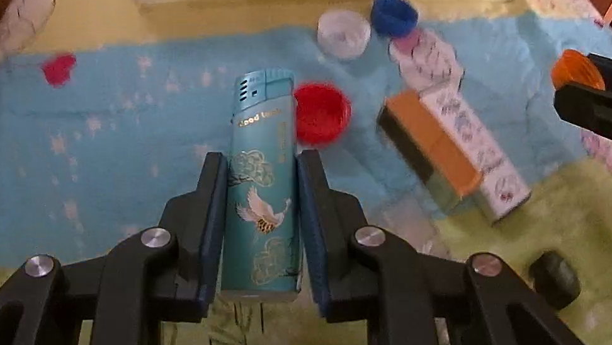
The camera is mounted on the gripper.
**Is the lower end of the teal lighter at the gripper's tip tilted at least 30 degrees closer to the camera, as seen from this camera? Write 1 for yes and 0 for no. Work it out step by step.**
Ends: lower (258, 304); upper (262, 69)
Axis, upper to lower (right, down, forward): [0.04, 0.94, -0.35]
Result: 0

